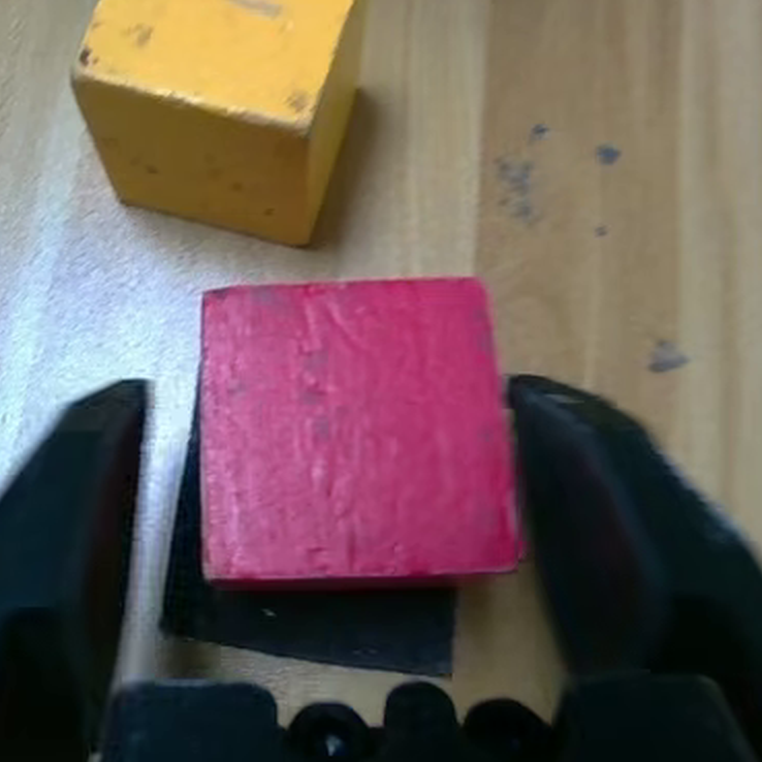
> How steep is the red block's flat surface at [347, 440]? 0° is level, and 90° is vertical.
1 degree
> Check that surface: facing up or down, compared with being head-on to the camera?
up
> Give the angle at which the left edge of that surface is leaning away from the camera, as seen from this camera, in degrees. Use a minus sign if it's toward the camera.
-3
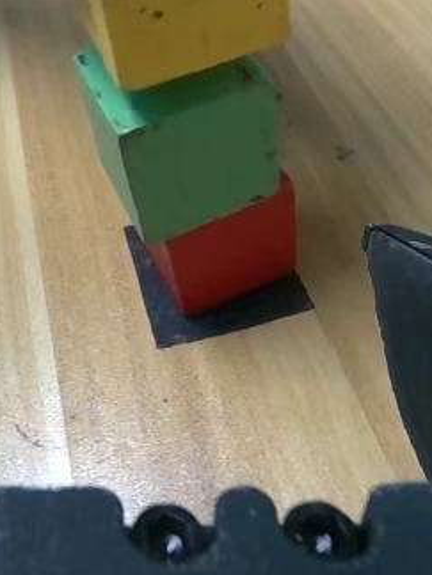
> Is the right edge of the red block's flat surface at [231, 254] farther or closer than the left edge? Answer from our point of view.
farther
